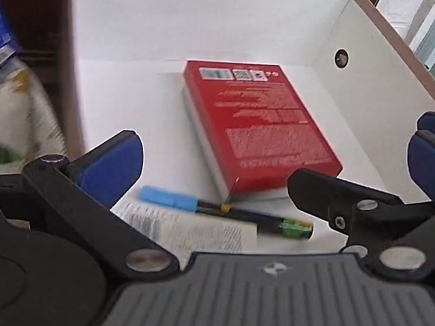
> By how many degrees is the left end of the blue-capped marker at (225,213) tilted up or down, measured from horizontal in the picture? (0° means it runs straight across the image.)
Up by 14°
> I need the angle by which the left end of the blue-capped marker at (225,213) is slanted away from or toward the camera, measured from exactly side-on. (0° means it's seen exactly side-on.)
Toward the camera by 15°
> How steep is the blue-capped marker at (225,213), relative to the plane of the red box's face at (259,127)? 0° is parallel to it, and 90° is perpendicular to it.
4°
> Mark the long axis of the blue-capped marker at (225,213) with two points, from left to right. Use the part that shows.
(138,189) and (313,231)
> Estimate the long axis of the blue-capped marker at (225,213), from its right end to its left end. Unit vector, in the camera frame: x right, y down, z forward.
x=-0.94, y=-0.26, z=-0.21
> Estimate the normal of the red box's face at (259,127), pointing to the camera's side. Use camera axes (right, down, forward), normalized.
x=0.27, y=-0.62, z=-0.74
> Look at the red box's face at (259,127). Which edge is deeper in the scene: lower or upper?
The upper edge
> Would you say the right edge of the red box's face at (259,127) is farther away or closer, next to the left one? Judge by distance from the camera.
Farther away
